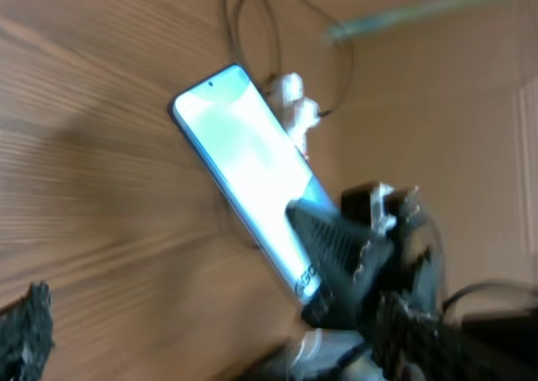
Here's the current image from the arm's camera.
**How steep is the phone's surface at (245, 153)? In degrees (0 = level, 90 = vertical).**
25 degrees

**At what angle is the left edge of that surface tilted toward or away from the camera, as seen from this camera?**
toward by 41 degrees

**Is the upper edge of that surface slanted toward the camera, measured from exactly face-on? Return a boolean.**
false

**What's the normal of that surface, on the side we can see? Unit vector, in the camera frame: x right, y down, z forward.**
x=0.67, y=-0.21, z=-0.71

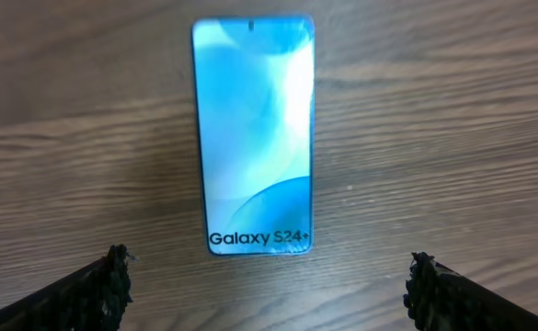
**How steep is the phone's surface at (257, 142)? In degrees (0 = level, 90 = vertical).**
0 degrees

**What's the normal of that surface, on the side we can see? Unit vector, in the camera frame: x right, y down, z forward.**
x=0.02, y=0.21, z=-0.98

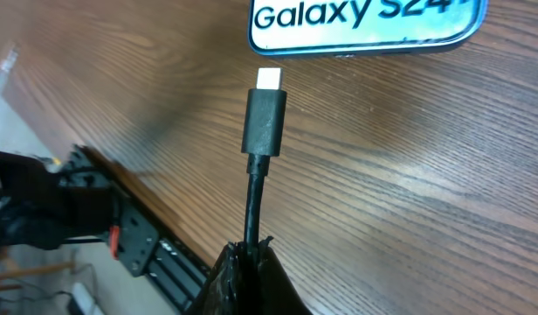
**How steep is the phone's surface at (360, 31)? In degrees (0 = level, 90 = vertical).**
10 degrees

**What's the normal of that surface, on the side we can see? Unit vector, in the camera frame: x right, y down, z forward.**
x=-0.39, y=0.03, z=-0.92

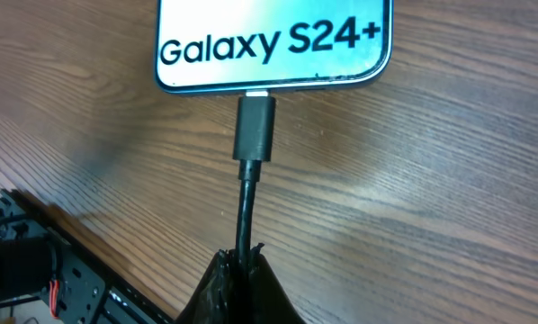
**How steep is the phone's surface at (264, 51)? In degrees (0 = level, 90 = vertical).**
11 degrees

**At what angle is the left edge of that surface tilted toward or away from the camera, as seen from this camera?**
away by 15 degrees

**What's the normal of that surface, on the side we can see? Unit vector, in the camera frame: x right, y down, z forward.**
x=-0.23, y=0.02, z=-0.97

